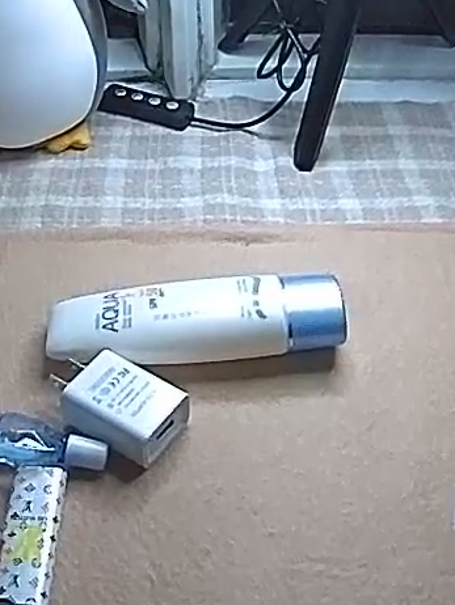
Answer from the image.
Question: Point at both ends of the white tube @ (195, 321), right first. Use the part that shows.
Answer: (345, 310) and (45, 330)

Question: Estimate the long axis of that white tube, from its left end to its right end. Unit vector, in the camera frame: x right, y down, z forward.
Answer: x=1.00, y=-0.07, z=0.02

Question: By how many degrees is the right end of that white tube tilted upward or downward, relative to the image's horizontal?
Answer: 4 degrees up.

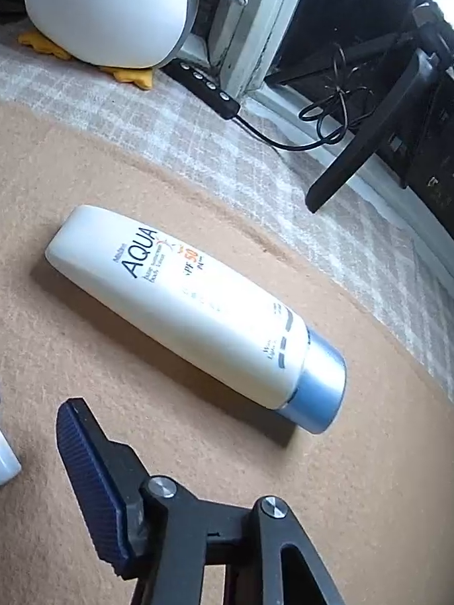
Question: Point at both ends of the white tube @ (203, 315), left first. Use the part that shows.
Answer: (58, 227) and (336, 415)

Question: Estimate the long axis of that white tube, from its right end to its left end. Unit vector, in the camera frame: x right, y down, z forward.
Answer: x=-0.83, y=-0.52, z=-0.23

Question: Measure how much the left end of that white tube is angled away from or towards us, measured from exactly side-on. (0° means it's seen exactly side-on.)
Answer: 13 degrees towards.

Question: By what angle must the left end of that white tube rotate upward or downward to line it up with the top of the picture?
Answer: Turn it 34 degrees down.

